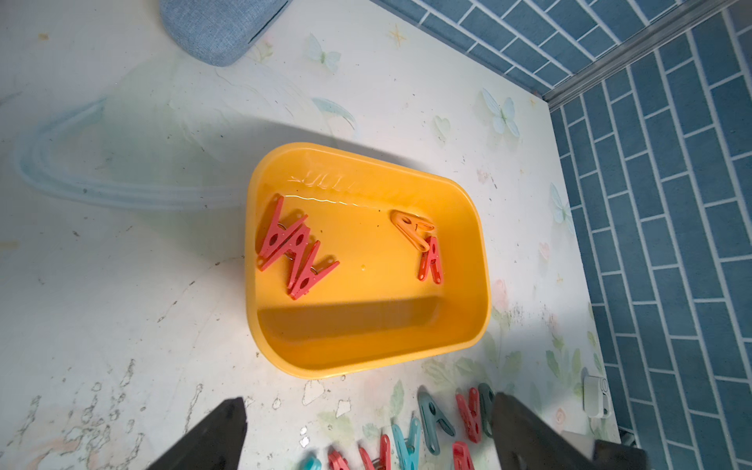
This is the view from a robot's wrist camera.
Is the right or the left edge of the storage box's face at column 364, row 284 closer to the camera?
Left.
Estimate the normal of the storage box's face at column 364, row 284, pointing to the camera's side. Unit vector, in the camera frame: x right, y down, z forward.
x=0.54, y=-0.21, z=-0.82
